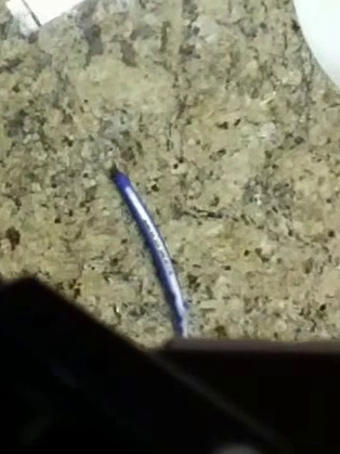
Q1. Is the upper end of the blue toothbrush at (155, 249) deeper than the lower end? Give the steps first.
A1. Ends: upper (120, 168); lower (191, 334)
Axis, lower to upper (right, down, forward): x=-0.31, y=-0.78, z=-0.55
Result: no

